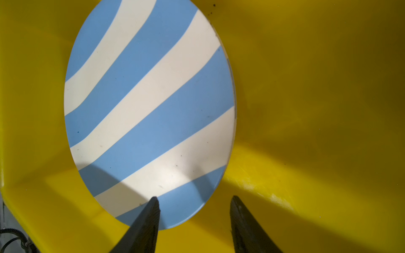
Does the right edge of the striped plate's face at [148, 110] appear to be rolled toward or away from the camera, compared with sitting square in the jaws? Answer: toward the camera
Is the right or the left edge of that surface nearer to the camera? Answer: the right edge
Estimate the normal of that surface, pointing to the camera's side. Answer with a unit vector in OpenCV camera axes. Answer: x=-0.36, y=0.11, z=-0.93
